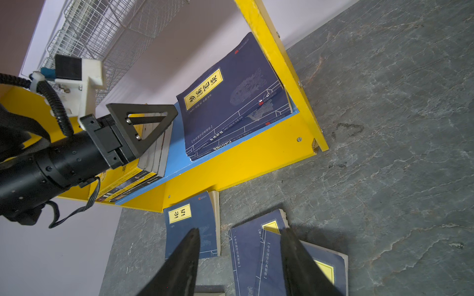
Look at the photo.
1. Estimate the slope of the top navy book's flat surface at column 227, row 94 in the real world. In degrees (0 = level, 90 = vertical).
9 degrees
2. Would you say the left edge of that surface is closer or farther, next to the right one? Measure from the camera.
farther
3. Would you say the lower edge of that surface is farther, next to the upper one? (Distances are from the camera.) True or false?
false
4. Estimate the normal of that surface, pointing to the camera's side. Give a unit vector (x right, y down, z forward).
[-0.56, -0.25, -0.79]
